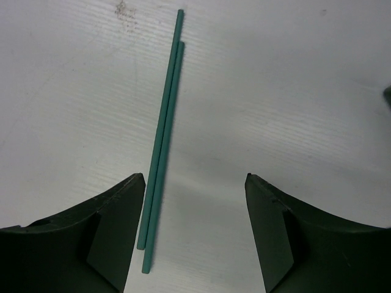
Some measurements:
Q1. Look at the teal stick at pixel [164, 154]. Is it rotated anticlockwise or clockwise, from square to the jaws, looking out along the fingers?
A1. Clockwise.

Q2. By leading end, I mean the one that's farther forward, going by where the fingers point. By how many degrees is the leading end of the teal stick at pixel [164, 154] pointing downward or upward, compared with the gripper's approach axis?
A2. Up by 51°.

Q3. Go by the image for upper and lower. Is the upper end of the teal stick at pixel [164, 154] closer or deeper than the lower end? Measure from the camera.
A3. Closer.

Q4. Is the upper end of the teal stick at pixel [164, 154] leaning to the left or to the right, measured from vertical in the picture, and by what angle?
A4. Right by 9°.

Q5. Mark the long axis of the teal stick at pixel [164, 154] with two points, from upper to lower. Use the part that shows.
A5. [182, 41] and [146, 273]

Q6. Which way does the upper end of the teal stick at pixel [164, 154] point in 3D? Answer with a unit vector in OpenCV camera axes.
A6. (0.17, -0.97, -0.17)

